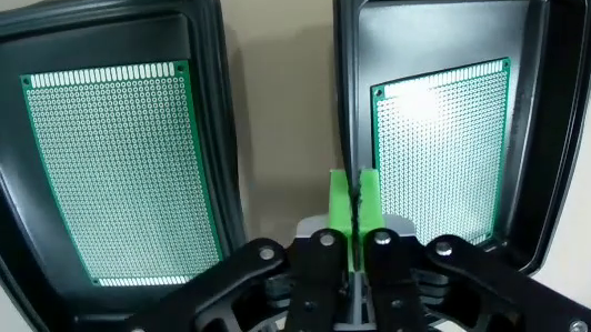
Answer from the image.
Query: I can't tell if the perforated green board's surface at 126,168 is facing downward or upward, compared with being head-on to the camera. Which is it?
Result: downward
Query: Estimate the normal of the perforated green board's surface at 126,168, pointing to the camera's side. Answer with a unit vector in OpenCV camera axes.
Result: x=0.17, y=0.49, z=-0.85
